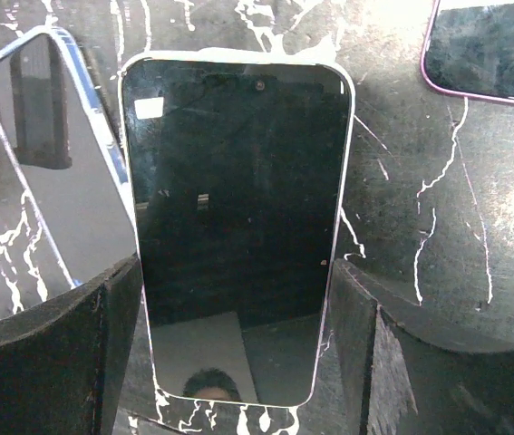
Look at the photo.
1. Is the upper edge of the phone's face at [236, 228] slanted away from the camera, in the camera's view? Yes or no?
No.
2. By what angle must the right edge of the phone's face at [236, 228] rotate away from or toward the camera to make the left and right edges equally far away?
Turn it 5° away from the camera.
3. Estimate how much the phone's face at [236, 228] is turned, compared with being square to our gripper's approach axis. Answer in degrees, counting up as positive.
26
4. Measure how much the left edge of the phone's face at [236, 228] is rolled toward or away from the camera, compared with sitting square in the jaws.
3° away.
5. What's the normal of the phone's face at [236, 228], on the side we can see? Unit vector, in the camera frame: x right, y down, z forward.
[-0.03, 0.40, -0.92]
